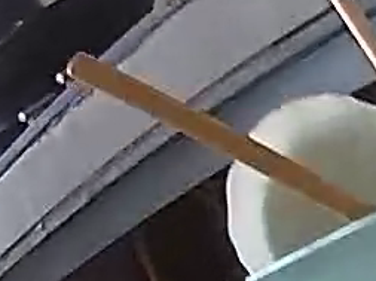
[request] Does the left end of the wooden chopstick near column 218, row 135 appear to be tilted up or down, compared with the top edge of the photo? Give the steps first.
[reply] Ends: left column 69, row 60; right column 367, row 216
Result: Up.
